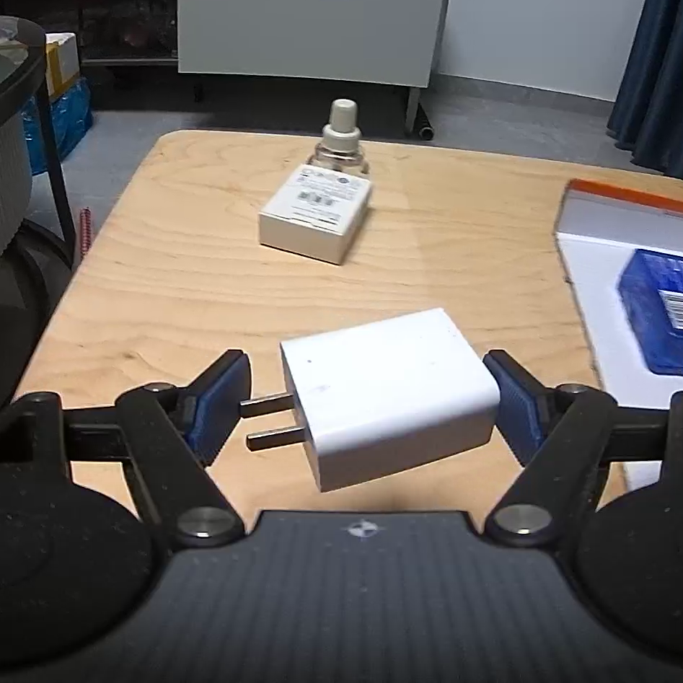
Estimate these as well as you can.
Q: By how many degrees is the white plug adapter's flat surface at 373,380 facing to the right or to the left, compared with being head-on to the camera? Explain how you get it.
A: Normal (right, down, forward): (-0.05, -0.68, -0.73)
Result: 0°.
